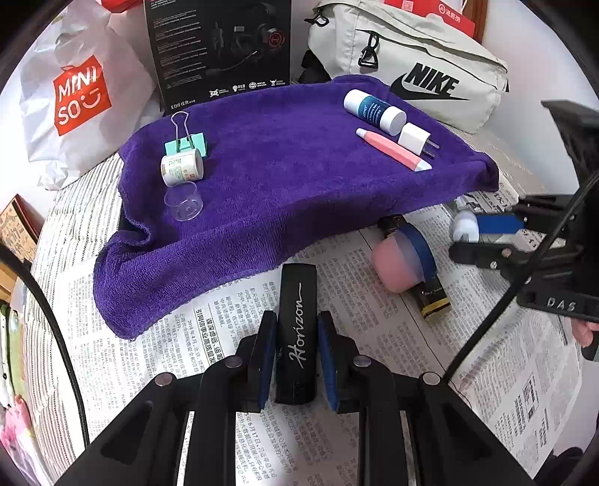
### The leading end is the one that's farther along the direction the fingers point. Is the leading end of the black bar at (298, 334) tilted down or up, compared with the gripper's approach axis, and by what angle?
44° up

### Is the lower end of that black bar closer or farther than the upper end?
closer

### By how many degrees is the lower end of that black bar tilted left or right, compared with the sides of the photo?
2° left

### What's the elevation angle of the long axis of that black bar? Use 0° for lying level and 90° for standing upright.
2°

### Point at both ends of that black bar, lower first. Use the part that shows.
(295, 405) and (300, 263)

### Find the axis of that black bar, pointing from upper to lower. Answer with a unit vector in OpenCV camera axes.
x=-0.02, y=0.82, z=-0.57

